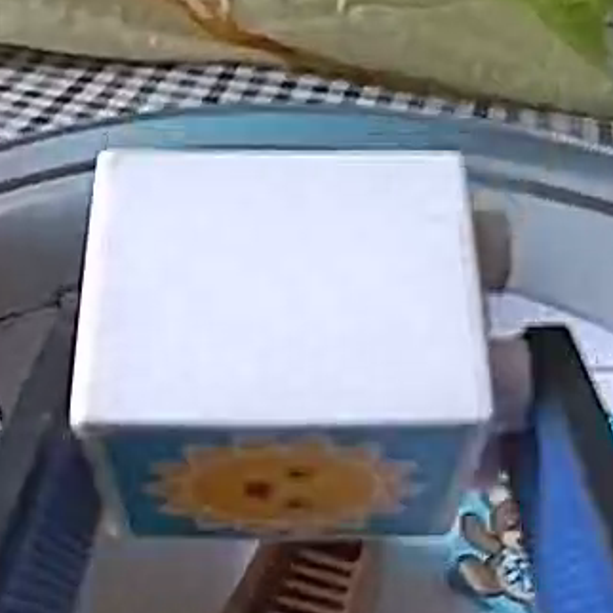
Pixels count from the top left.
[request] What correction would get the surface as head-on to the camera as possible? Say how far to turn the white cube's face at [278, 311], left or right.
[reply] 0 degrees.
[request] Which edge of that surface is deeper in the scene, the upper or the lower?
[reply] The upper edge.
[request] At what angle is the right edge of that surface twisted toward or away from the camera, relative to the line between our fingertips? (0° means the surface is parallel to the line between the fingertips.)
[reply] 0 degrees.
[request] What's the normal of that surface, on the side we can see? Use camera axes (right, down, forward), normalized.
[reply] [0.02, -0.50, -0.86]
